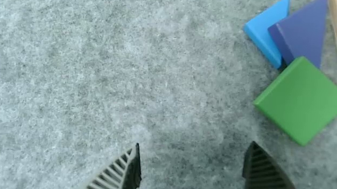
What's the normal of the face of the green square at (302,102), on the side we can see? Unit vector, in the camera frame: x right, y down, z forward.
(-0.18, -0.09, -0.98)

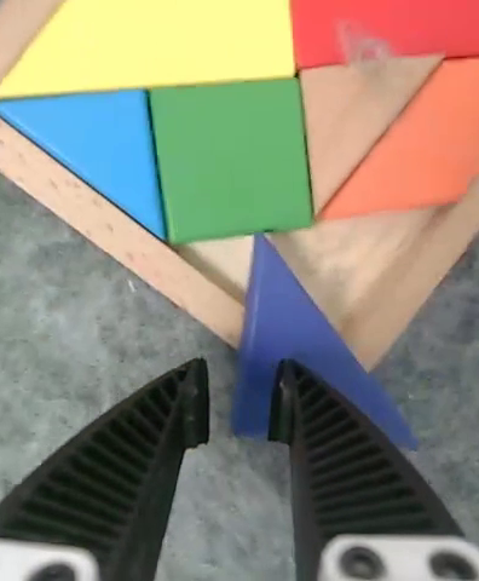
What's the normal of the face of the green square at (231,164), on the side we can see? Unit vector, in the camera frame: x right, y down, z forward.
(0.12, 0.11, -0.99)

